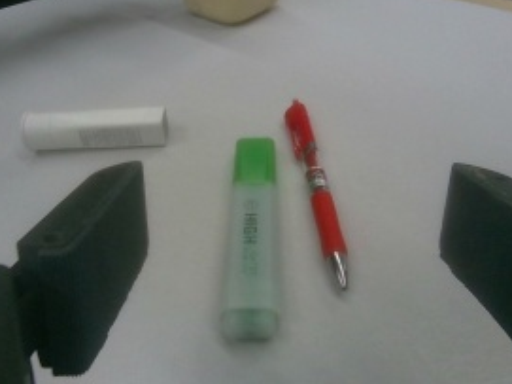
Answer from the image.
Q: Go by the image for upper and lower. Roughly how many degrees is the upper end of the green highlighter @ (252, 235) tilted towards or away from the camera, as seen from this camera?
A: 42 deg away from the camera
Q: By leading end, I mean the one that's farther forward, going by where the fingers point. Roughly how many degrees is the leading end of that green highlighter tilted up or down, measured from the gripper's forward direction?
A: 22 deg up
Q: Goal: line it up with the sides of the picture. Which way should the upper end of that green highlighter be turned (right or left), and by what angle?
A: turn it 1 deg left
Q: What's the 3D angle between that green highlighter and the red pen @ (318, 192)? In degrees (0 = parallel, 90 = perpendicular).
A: 6 deg
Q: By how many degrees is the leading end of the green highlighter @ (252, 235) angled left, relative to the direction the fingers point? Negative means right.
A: -1
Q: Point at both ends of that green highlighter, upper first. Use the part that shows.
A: (255, 138) and (250, 340)
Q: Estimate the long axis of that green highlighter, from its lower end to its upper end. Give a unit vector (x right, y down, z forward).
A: [0.01, -0.70, 0.71]
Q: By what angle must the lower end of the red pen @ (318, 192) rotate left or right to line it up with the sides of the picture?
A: turn it 16 deg left
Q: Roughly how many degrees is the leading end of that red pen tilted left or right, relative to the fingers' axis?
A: 5 deg left
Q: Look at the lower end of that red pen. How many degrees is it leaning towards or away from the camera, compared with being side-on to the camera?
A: 47 deg towards the camera
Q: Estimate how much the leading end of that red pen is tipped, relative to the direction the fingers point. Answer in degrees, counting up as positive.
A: 21
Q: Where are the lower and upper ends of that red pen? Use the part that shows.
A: (346, 288) and (292, 101)
